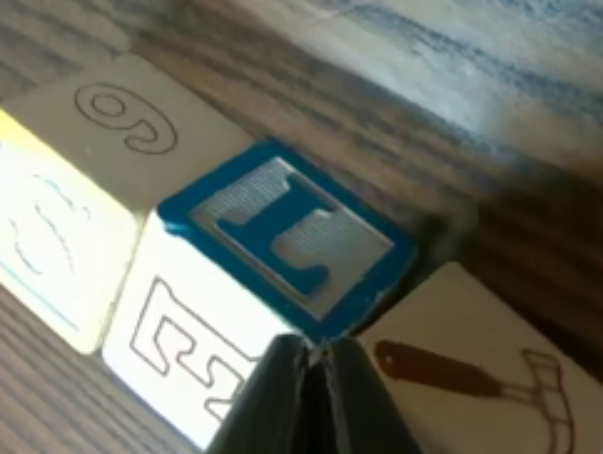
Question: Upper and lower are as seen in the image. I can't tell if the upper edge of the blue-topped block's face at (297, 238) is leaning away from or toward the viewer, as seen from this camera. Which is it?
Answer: away

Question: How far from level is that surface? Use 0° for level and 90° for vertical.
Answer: 88°

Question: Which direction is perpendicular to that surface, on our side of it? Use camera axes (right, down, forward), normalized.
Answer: x=0.34, y=-0.69, z=-0.64

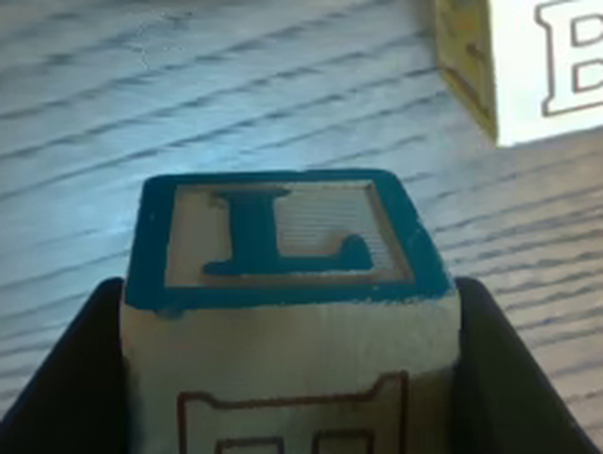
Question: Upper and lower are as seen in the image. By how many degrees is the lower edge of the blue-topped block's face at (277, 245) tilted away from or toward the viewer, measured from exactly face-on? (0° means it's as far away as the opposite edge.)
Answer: toward by 62°

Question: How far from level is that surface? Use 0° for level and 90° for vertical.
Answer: 83°

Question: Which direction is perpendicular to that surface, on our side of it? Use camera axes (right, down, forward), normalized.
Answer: x=-0.01, y=-0.89, z=-0.45

